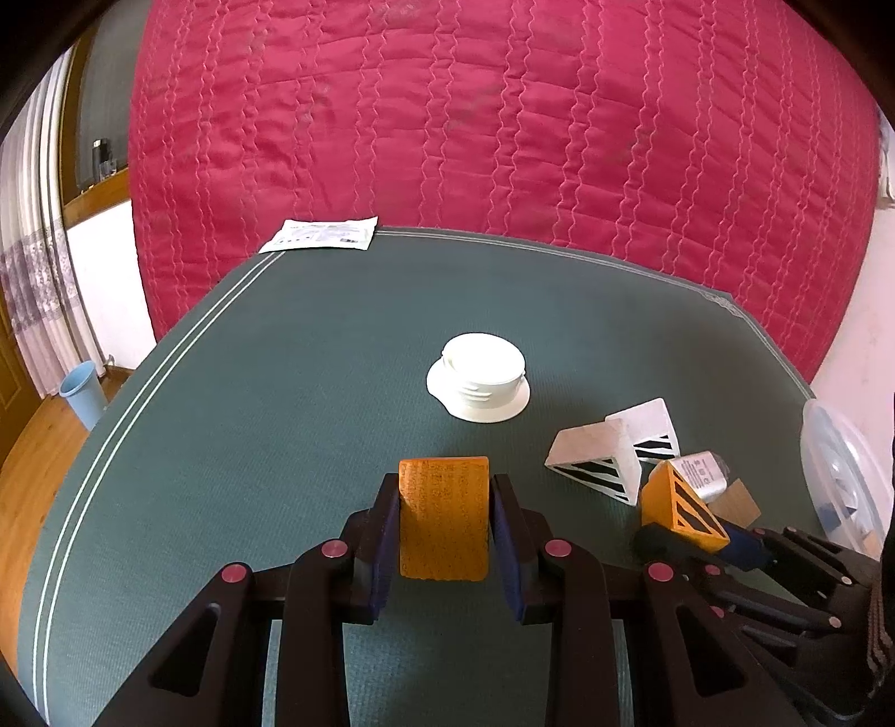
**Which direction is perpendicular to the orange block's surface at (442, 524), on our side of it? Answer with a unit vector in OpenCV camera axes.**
[-0.10, -0.13, -0.99]

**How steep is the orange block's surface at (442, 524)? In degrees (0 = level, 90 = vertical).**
45 deg.

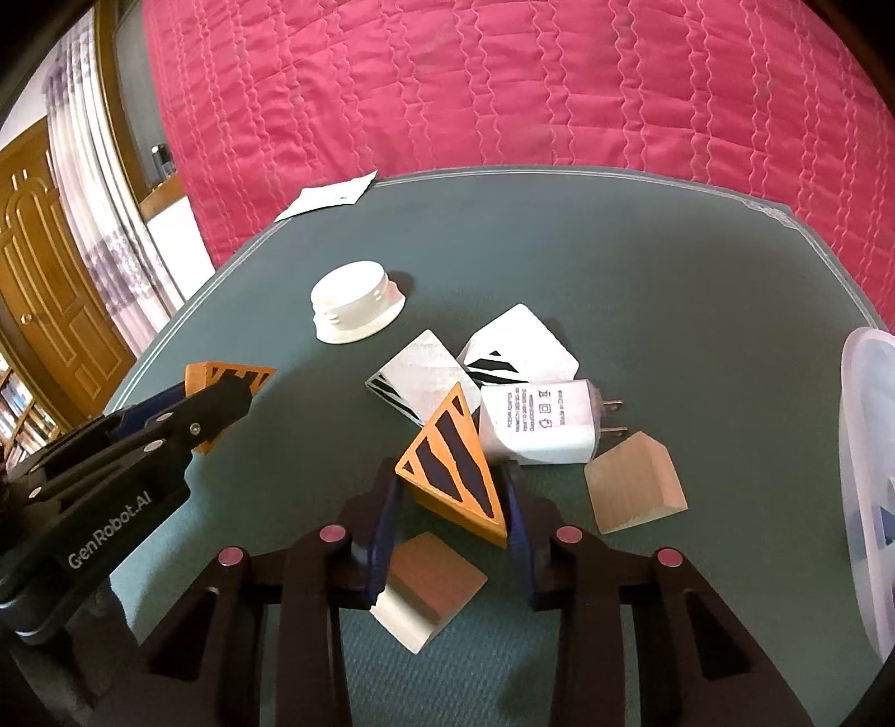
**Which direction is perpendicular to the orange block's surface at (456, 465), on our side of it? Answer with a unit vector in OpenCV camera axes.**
[0.12, -0.67, -0.73]

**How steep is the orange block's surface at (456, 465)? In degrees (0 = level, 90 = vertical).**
17 deg.

